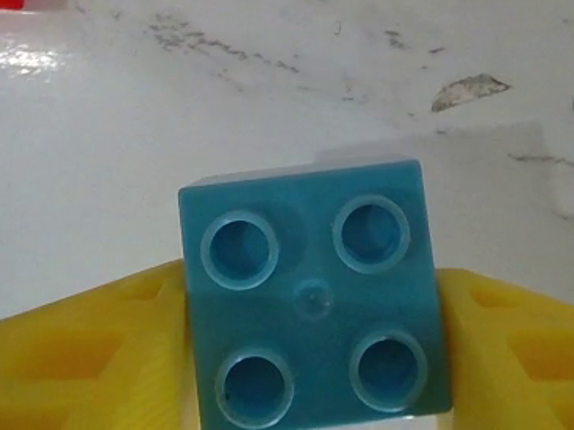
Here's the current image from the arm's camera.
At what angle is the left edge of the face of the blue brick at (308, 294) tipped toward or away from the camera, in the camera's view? 0 degrees
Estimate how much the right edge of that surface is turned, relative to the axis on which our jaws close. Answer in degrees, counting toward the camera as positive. -2
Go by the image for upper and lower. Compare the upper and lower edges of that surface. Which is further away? the lower edge
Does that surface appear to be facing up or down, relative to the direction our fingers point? up
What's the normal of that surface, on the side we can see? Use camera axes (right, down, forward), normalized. [-0.03, 0.15, -0.99]
